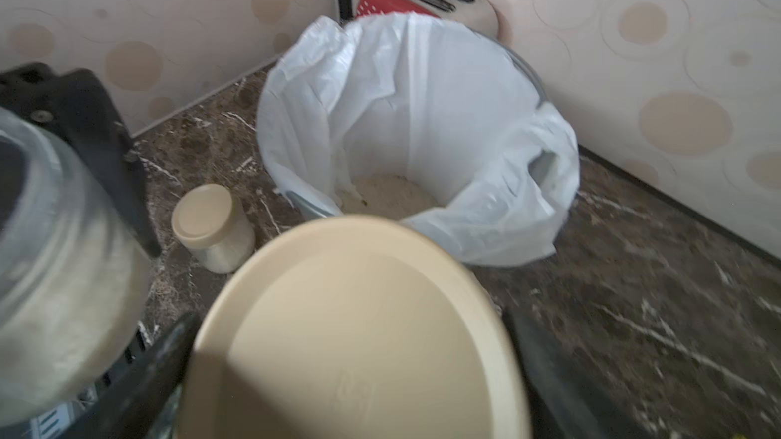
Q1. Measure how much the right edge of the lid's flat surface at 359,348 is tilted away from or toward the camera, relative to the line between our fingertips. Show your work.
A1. Normal (right, down, forward): [0.02, -0.23, -0.97]
Line between the fingertips: [0.99, 0.00, 0.10]
Result: 5° toward

